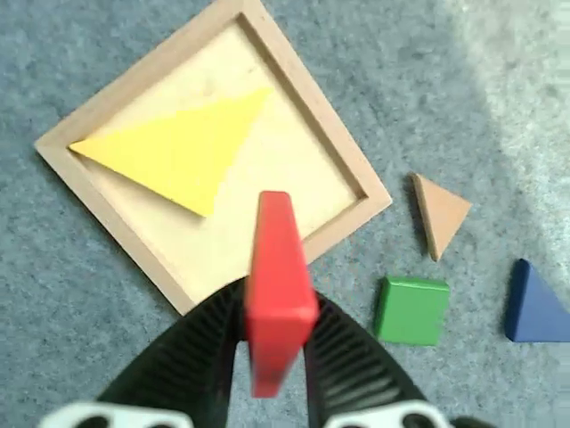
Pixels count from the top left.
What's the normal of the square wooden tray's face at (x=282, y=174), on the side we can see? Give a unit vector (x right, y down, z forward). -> x=0.08, y=0.22, z=-0.97
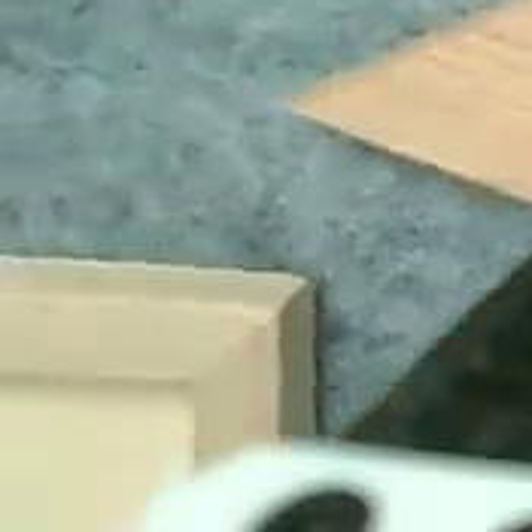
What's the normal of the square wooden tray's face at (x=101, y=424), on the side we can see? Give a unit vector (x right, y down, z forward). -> x=-0.44, y=0.41, z=-0.80
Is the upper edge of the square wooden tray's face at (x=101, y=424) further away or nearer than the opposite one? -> Nearer
